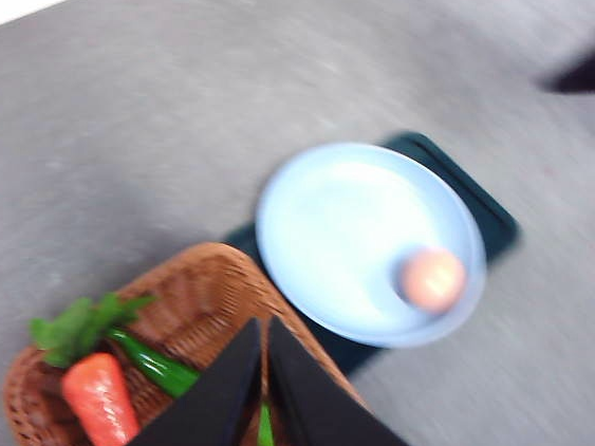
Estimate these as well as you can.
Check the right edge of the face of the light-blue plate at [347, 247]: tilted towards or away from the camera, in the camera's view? away
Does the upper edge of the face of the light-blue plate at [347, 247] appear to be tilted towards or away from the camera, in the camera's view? away
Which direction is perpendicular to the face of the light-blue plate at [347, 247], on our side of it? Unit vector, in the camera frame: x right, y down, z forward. [0.13, -0.49, -0.86]
